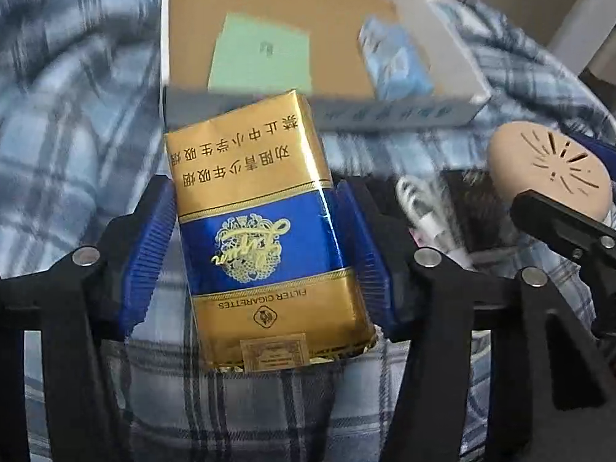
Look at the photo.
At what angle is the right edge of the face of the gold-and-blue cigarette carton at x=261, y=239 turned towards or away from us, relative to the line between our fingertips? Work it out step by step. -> Normal (right, down, forward): [-0.18, -0.01, -0.98]
Line between the fingertips: [0.99, -0.02, 0.15]
Result: 19° towards
